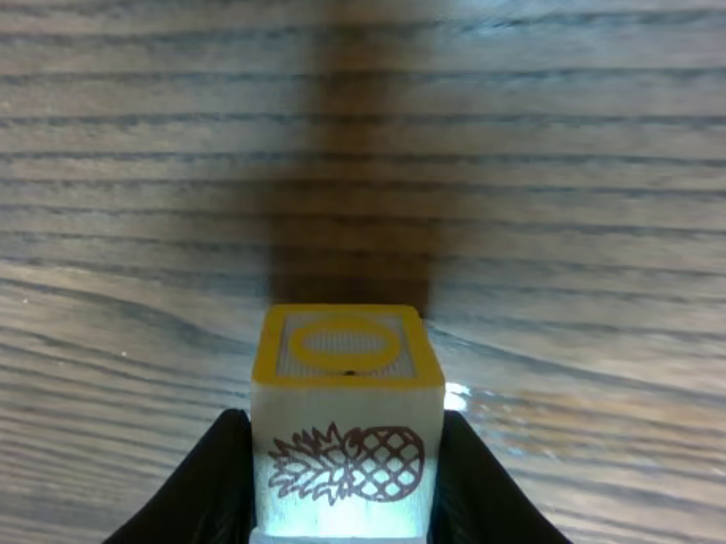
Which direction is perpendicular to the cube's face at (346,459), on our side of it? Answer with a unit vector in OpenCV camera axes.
[0.04, 0.25, -0.97]
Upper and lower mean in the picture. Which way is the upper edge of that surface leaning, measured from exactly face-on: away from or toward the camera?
toward
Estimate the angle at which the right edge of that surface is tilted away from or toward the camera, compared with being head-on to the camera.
0 degrees
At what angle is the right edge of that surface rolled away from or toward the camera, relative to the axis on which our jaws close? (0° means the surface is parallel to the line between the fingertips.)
2 degrees toward
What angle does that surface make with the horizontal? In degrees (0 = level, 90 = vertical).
9 degrees
